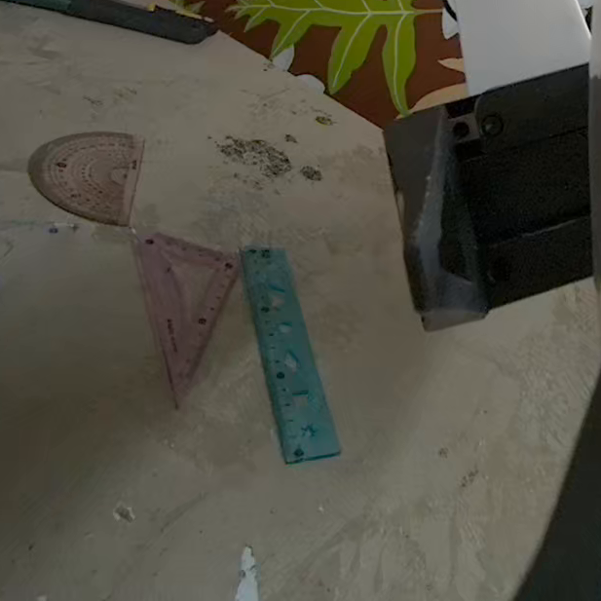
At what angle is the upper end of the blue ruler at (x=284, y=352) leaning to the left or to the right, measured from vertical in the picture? 14° to the left
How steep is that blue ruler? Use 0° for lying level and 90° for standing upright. 0°
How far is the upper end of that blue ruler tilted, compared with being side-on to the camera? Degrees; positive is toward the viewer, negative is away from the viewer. -41
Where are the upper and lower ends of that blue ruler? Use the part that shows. (x=257, y=244) and (x=313, y=467)
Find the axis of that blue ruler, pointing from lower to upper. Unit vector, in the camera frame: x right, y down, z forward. (-0.26, -0.69, 0.68)
